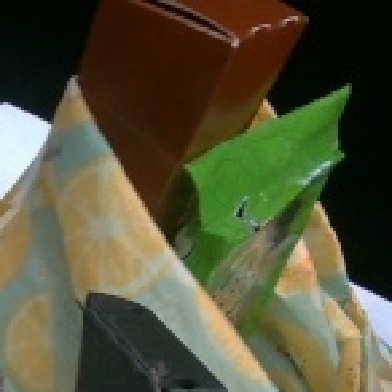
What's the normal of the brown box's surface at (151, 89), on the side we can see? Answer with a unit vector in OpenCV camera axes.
[-0.38, 0.23, -0.89]

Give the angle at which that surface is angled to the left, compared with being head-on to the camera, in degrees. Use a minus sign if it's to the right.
26

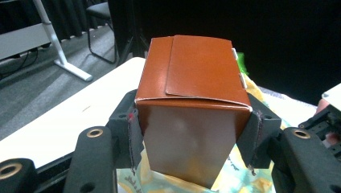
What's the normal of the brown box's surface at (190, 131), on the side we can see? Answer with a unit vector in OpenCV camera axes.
[-0.08, 0.66, -0.75]

